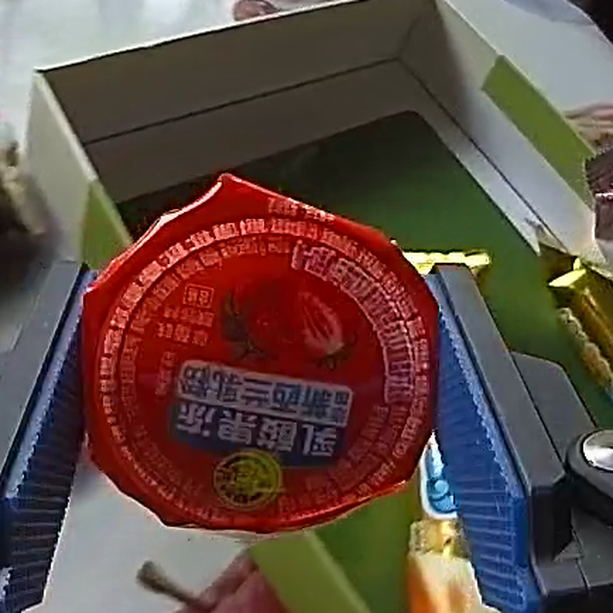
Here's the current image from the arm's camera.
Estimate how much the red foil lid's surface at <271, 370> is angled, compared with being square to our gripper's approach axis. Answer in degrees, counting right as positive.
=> 2
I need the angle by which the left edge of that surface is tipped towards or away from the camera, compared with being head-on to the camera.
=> Towards the camera by 4°
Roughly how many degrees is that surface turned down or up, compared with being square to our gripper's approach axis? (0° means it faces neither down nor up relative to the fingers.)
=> Up by 27°
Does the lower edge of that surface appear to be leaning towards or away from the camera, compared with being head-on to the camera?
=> Away from the camera
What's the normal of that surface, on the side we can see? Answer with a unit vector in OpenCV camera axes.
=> (0.11, 0.08, -0.99)
